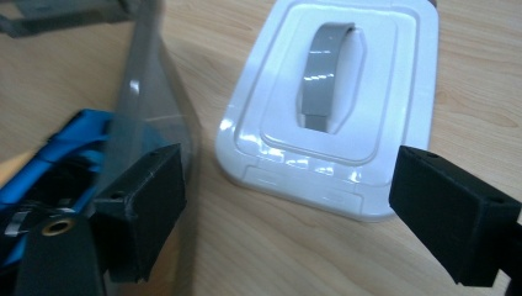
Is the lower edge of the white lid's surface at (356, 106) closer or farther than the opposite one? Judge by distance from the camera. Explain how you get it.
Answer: Normal (right, down, forward): (-0.17, -0.44, -0.88)
Result: Closer
